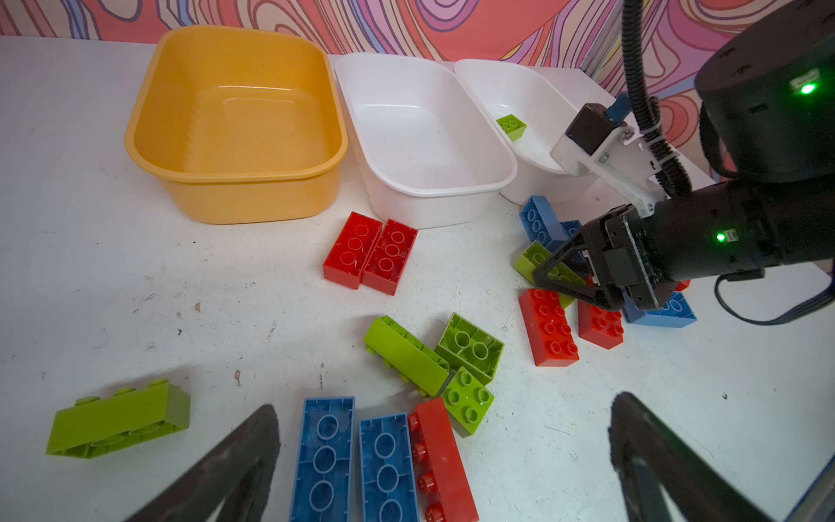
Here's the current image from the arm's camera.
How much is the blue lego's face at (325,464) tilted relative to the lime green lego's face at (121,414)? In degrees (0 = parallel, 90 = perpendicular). 3°
